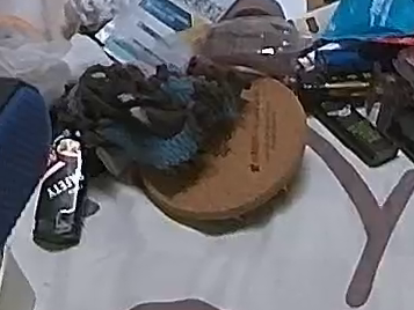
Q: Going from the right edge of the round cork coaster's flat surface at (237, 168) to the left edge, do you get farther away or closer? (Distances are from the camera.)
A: farther away
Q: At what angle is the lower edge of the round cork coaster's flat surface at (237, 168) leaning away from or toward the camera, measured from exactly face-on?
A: 32° toward the camera
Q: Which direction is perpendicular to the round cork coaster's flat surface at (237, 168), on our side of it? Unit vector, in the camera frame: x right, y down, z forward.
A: (-0.34, -0.53, -0.78)
